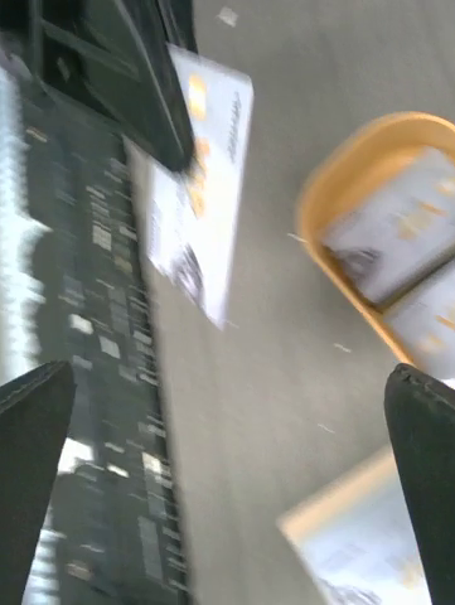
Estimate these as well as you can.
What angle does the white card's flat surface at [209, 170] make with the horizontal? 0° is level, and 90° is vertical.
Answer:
36°
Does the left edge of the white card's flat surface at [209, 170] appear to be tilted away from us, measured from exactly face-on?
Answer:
yes
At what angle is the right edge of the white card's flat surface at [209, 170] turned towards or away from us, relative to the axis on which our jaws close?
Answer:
towards by 54°
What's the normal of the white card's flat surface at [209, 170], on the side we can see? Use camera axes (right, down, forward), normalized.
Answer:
[-0.81, 0.17, -0.56]
